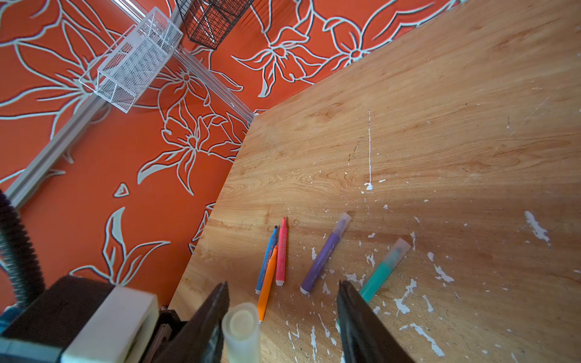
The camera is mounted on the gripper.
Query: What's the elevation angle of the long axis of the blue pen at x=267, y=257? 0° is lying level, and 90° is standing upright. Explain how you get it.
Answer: Ends: lower x=256, y=293; upper x=277, y=225
Axis, upper to lower (right, down, forward): (-0.29, 0.84, -0.46)
Up: (-0.65, -0.48, -0.59)
Result: 3 degrees
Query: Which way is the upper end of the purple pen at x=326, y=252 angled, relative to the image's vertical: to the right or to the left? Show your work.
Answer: Ends: upper x=348, y=214; lower x=302, y=293
Result: right
